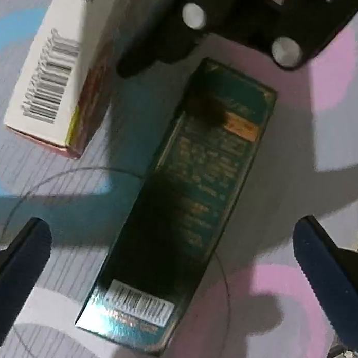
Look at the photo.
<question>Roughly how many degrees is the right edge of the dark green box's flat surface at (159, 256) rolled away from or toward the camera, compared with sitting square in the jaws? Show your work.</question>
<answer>Normal (right, down, forward): [0.15, 0.06, -0.99]
Line between the fingertips: [1.00, 0.00, 0.04]
Result: Away from the camera by 7°</answer>
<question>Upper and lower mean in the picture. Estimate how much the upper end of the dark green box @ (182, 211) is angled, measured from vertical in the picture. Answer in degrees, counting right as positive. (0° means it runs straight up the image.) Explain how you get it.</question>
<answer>Ends: upper (240, 71); lower (119, 347)
Result: 24</answer>
